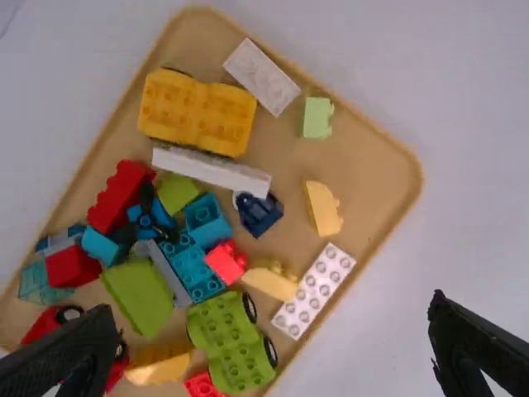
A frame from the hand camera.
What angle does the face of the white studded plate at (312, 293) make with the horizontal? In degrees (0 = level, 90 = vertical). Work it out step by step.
Normal (right, down, forward): [-0.07, 0.07, -1.00]
Up: [-0.04, 0.11, -0.99]
Result: 3°
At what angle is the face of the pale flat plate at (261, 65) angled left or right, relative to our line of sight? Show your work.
Normal (right, down, forward): [-0.16, 0.13, -0.98]
Result: 10° left
